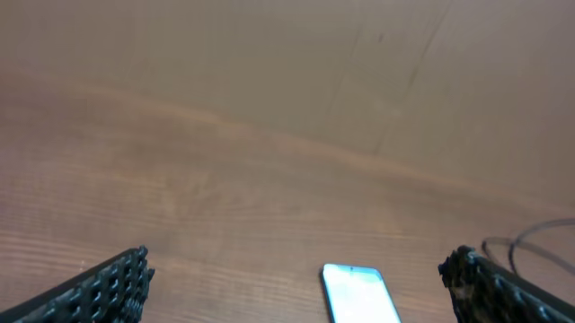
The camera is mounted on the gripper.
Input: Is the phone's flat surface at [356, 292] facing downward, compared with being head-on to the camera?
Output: No.
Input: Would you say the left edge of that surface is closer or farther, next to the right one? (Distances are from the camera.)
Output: Closer.
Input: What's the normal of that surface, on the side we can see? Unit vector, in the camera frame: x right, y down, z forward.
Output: (0.27, -0.82, -0.51)
